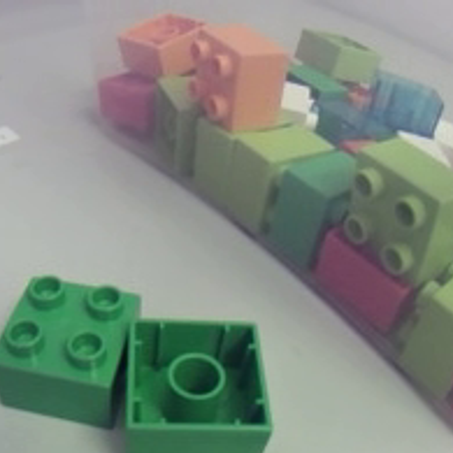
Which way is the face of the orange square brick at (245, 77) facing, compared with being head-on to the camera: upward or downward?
Down.

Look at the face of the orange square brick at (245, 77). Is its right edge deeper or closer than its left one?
Closer.

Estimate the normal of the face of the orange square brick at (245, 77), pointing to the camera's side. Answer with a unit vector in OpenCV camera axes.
(-0.76, 0.35, -0.54)

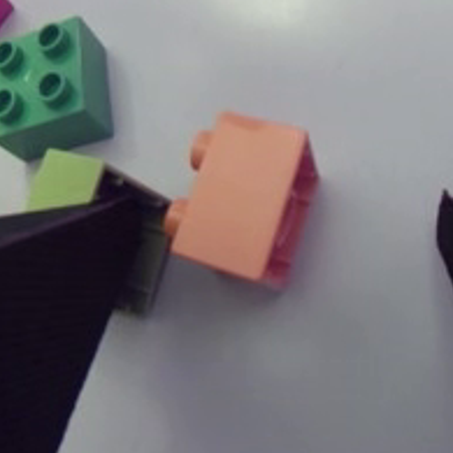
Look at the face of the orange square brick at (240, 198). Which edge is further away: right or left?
Left.

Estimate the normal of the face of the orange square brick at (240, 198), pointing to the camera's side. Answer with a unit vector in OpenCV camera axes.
(-0.22, -0.19, -0.96)

